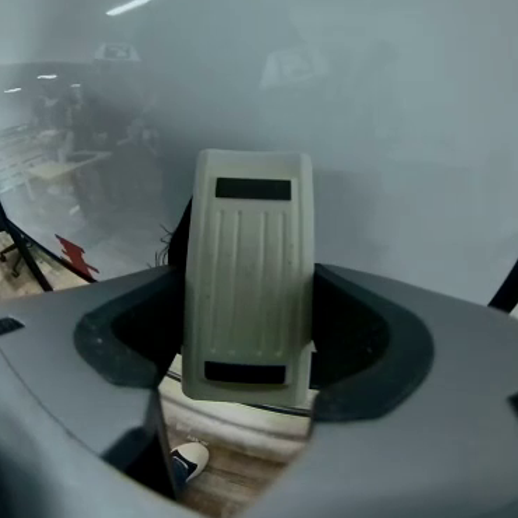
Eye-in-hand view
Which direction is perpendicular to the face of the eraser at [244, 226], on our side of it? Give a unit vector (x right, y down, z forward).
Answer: x=0.04, y=0.11, z=-0.99
